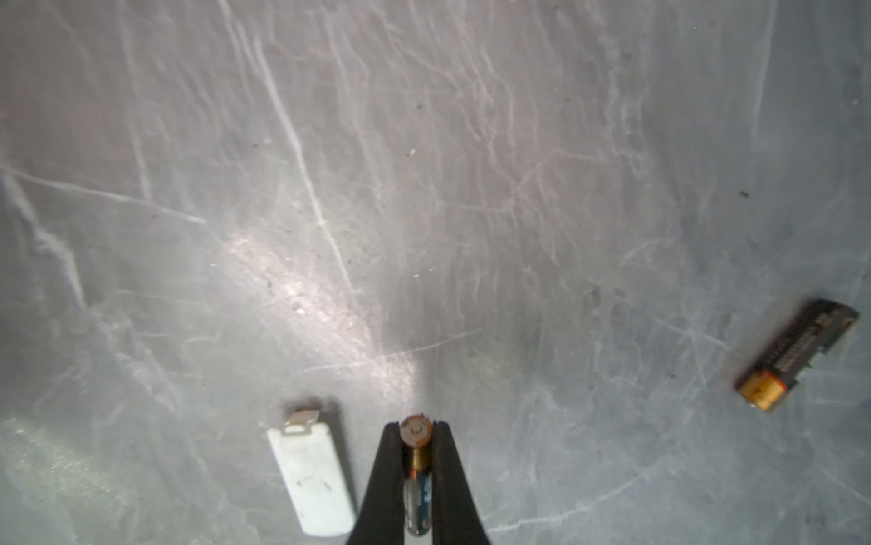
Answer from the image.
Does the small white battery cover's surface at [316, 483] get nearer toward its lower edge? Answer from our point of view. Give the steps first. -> Normal (right, down, forward): (0.03, 0.36, -0.93)
Result: No
